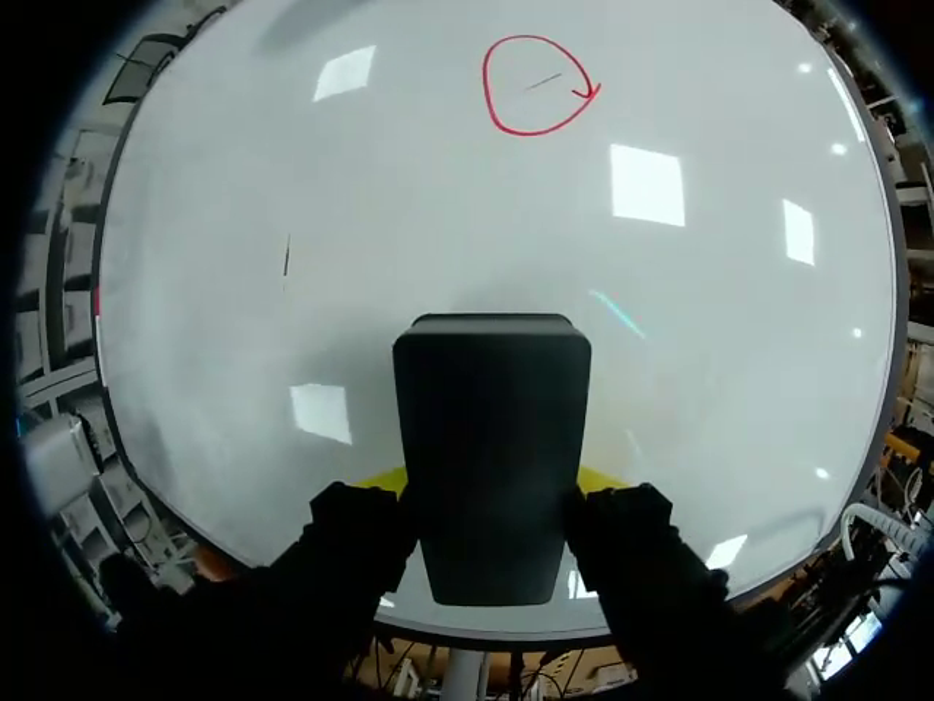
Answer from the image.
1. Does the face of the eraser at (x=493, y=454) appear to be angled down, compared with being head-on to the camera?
yes
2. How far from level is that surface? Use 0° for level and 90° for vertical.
4°
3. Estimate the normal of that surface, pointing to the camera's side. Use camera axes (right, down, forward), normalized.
(-0.07, 0.19, -0.98)
